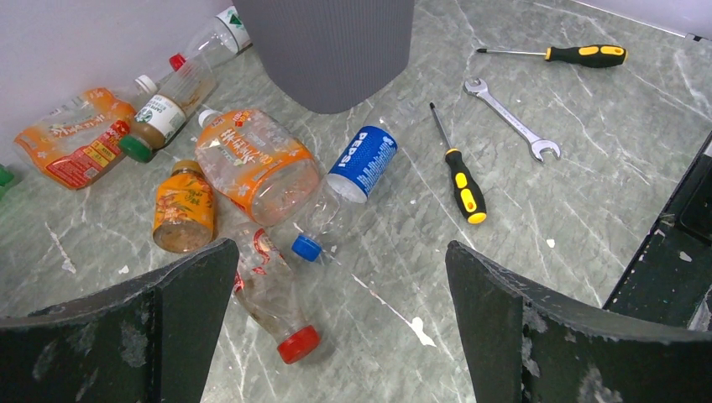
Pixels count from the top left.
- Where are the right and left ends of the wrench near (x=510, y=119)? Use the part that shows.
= (x=555, y=161) and (x=467, y=79)
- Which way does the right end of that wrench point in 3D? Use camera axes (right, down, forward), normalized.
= (0.47, 0.74, -0.49)
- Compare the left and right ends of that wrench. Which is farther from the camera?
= the left end
